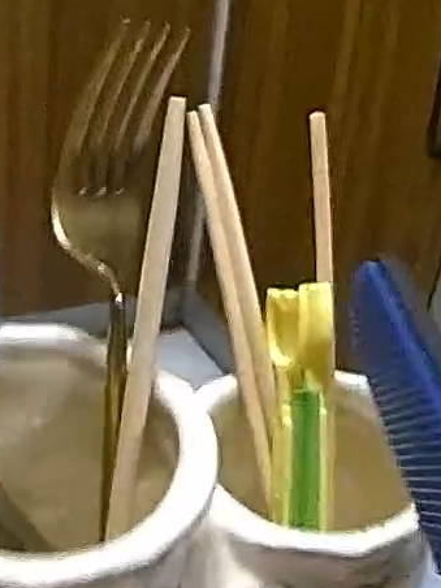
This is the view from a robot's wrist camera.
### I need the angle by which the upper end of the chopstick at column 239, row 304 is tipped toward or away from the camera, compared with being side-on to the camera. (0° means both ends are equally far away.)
toward by 6°

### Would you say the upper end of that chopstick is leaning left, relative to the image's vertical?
yep

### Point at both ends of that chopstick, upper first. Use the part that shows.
column 201, row 106 and column 275, row 501

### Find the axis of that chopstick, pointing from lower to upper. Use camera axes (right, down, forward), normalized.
[-0.19, -0.98, -0.08]

